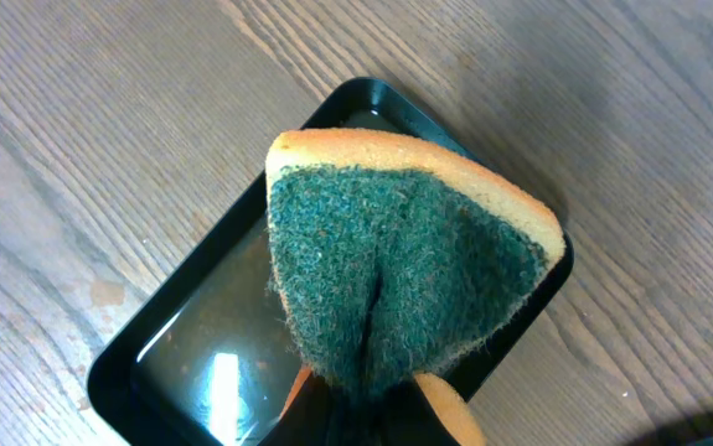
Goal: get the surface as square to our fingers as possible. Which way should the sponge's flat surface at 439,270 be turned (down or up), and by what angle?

turn it 21° down

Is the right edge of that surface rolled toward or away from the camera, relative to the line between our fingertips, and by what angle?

10° toward

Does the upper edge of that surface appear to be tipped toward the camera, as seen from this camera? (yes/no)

yes

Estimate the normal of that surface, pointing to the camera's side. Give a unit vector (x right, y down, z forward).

x=-0.19, y=0.08, z=-0.98

